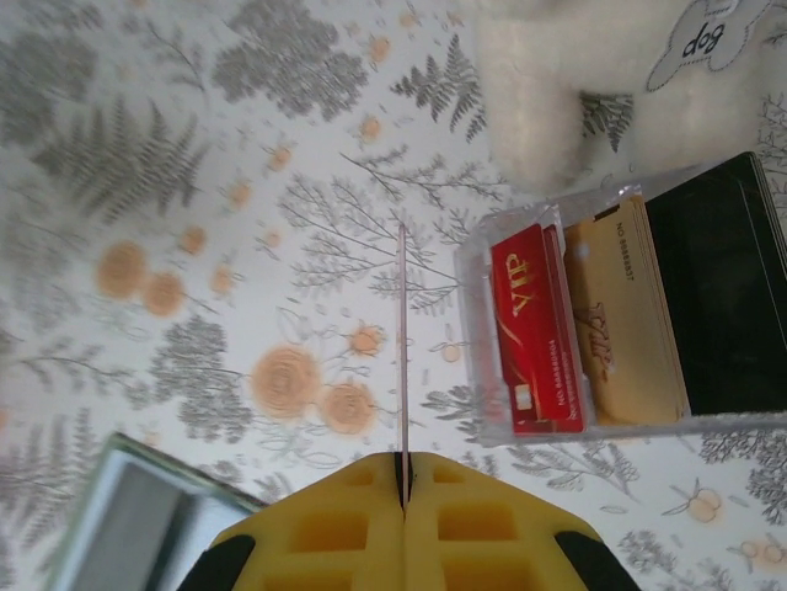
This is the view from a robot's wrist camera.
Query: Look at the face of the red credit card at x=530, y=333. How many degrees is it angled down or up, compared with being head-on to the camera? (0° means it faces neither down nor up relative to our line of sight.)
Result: up by 1°
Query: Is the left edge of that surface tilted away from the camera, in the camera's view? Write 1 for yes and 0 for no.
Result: 1
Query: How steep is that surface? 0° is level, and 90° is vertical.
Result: 46°
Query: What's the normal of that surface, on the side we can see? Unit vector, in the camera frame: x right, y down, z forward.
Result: [-0.87, -0.06, -0.50]
